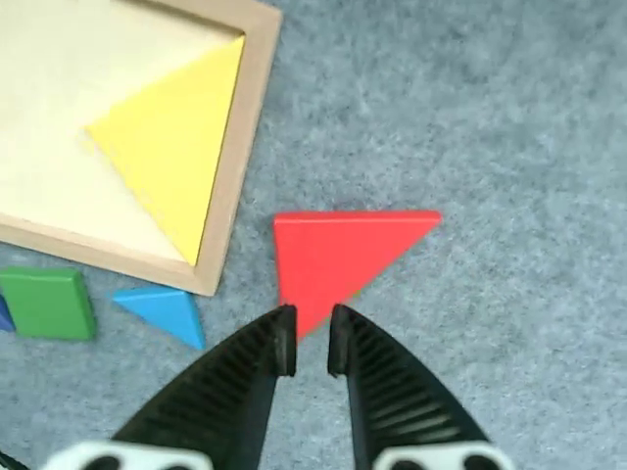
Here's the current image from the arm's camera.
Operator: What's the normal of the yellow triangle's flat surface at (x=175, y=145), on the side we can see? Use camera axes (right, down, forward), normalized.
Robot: [-0.04, 0.45, -0.89]
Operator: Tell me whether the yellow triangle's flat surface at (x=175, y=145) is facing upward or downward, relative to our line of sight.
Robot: Down.
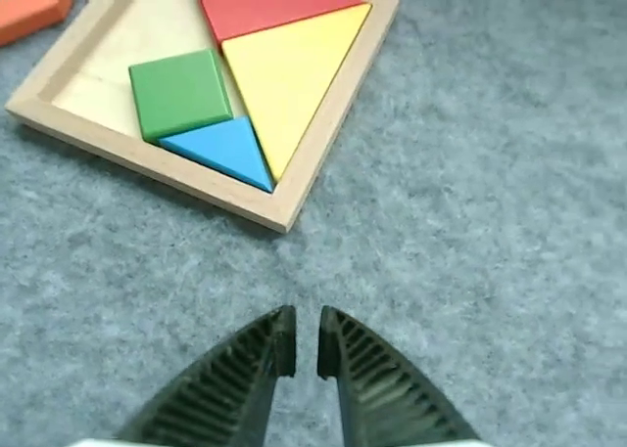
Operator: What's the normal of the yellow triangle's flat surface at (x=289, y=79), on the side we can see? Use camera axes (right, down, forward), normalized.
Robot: [0.03, -0.36, -0.93]
